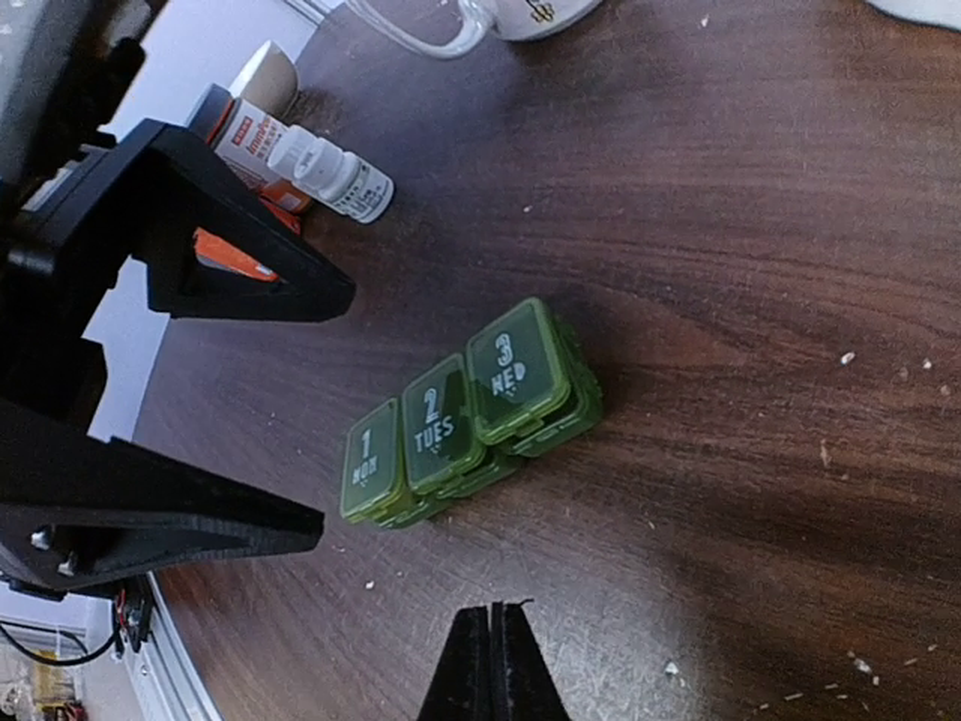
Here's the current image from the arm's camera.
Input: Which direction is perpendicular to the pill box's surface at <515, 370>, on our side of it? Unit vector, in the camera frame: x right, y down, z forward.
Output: (-0.63, -0.50, -0.59)
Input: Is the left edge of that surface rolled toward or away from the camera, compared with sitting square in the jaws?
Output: Away from the camera
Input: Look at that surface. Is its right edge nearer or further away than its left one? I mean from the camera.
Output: Nearer
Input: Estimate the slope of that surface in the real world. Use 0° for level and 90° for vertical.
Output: 13 deg
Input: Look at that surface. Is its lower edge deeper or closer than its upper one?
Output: Closer
